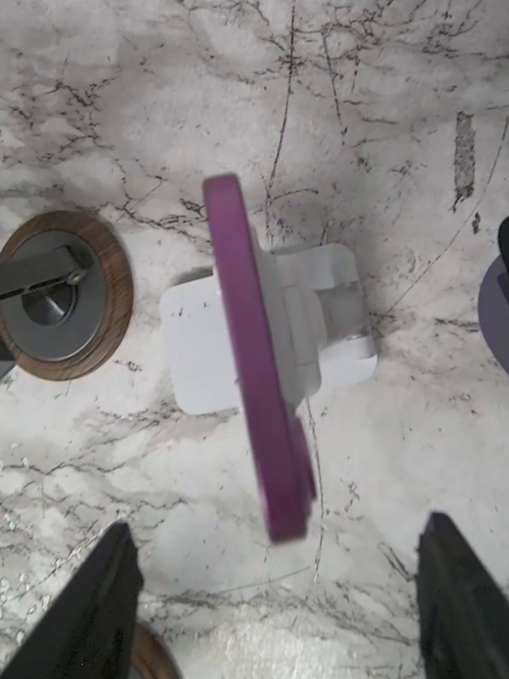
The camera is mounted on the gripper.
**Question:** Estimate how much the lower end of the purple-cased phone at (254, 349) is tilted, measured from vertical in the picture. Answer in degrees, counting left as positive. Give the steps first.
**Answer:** Ends: lower (294, 540); upper (218, 176)
Result: -12

